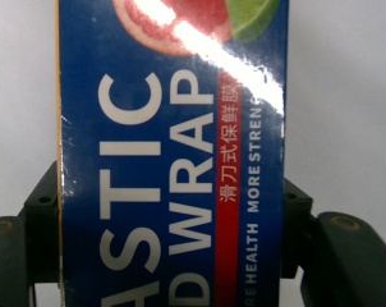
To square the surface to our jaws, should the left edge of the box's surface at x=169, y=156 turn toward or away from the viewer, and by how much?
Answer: turn it 3 degrees toward the viewer
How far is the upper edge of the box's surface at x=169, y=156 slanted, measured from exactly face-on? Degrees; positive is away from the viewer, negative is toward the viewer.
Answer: -7
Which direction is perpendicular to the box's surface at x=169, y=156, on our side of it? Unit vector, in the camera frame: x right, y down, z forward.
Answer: [0.17, 0.11, -0.98]
